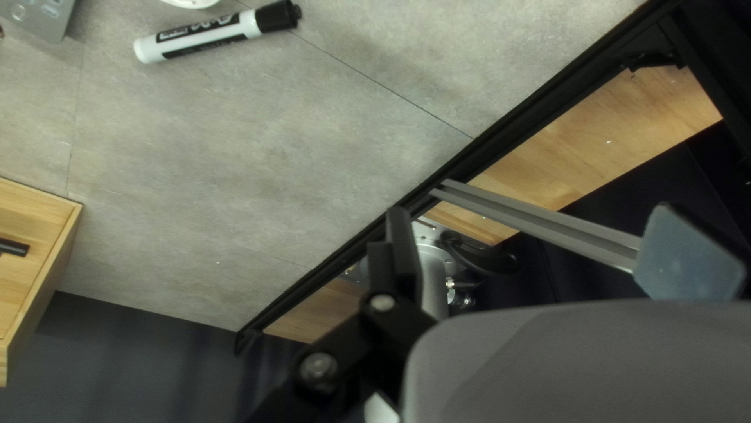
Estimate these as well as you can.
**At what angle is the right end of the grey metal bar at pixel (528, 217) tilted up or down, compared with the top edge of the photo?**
20° down

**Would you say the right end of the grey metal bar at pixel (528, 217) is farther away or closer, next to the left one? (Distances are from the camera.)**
closer

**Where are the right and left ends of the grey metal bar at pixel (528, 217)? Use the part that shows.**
(638, 257) and (433, 184)

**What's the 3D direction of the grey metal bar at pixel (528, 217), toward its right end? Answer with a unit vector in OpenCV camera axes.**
(0.46, 0.26, -0.85)

